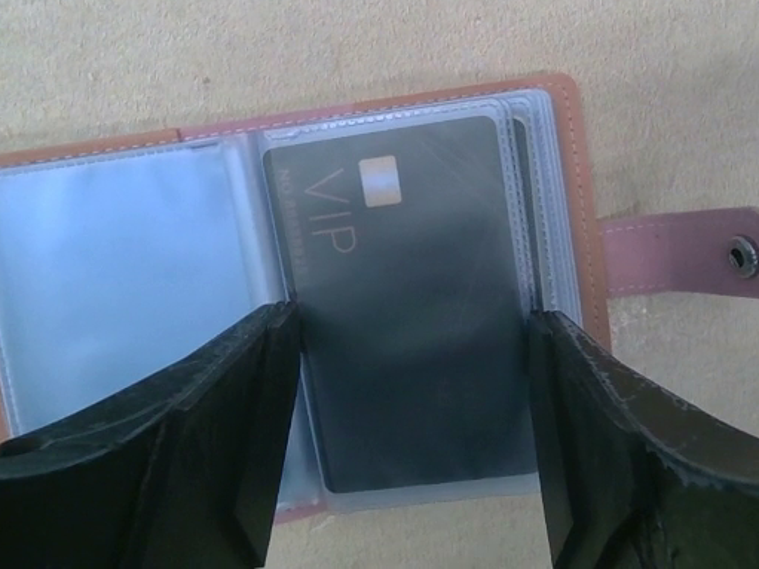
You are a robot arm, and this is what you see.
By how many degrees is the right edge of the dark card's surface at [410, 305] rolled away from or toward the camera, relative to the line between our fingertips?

Away by 2 degrees

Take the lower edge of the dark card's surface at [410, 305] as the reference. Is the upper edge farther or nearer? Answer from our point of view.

Nearer

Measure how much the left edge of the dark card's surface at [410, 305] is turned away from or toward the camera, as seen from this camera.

0 degrees

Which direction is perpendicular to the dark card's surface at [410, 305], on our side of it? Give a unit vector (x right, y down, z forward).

(-0.05, 0.20, -0.98)

